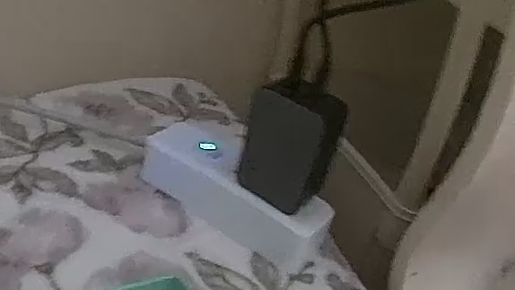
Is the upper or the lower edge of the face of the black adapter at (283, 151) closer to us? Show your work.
Normal (right, down, forward): x=-0.42, y=0.32, z=-0.85
Result: Upper

